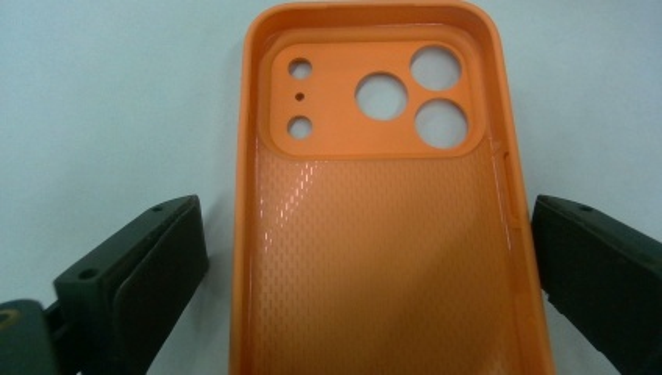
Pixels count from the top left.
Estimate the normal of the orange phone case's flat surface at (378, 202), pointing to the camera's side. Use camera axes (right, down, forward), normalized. [-0.01, -0.22, -0.98]
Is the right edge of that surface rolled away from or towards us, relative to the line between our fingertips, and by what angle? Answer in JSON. {"direction": "none", "degrees": 0}
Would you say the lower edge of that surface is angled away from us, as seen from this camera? No
